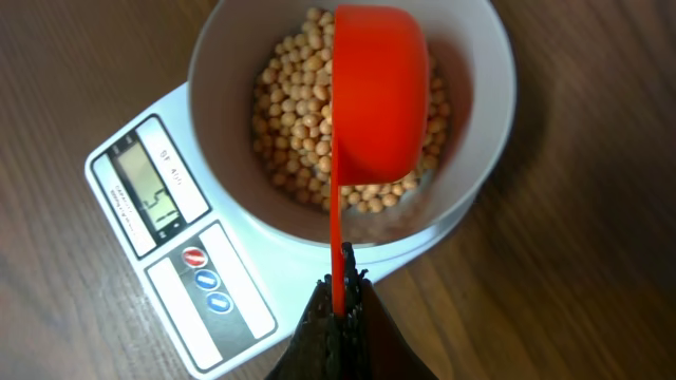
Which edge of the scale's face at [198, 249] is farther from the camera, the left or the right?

left

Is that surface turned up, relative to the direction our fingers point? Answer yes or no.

yes

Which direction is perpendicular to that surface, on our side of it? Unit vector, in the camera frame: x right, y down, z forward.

[-0.17, -0.02, -0.99]

